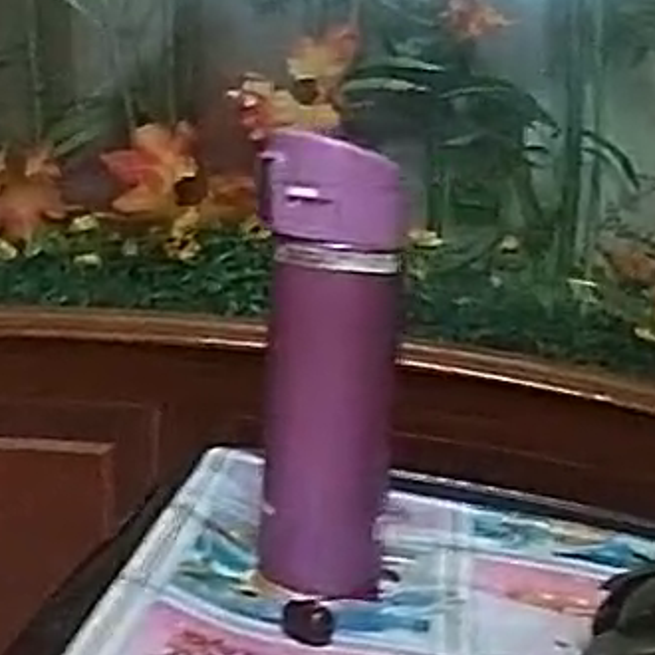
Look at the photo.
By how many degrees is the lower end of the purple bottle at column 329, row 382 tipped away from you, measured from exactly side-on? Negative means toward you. 12
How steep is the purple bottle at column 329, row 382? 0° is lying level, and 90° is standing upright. 87°
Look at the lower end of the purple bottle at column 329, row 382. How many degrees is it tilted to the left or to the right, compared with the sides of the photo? 4° left
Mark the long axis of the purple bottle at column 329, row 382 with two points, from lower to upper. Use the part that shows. column 306, row 636 and column 340, row 130
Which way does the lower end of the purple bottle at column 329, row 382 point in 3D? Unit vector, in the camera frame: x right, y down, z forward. (-0.09, 0.98, 0.16)
